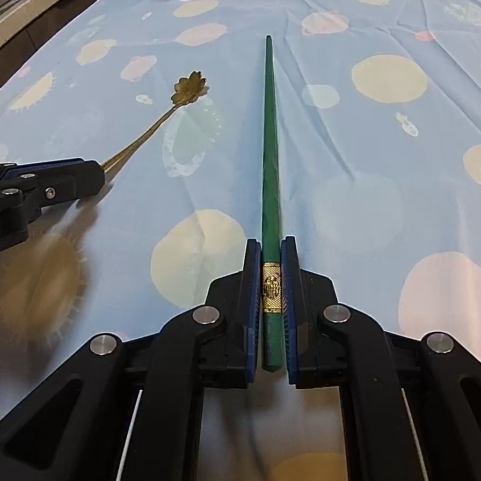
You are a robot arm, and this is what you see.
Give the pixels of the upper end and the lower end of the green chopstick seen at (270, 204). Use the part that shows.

(269, 35) and (273, 371)

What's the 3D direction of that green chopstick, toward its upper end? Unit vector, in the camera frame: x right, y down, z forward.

(0.05, -0.83, 0.56)

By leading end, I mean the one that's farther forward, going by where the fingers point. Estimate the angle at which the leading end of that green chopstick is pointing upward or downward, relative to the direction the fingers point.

29° upward

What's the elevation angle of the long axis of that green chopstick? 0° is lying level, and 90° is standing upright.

6°

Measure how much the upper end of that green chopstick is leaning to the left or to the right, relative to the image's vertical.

1° to the left

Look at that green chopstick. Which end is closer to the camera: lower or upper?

the lower end

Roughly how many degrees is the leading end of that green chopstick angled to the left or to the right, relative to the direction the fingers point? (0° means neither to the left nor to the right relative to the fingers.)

1° to the left

